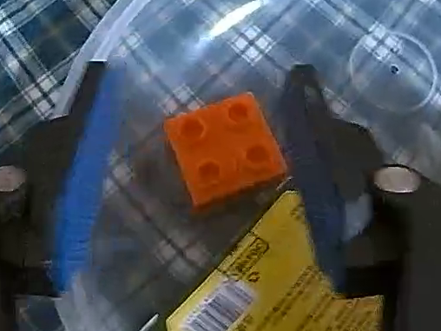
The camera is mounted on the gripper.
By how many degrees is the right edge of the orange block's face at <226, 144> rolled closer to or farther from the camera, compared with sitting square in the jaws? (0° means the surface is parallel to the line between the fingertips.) 5° closer to the camera
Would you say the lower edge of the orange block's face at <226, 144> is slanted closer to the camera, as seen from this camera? Yes
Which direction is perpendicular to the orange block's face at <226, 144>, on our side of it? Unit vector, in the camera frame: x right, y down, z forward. (-0.02, -0.26, -0.97)
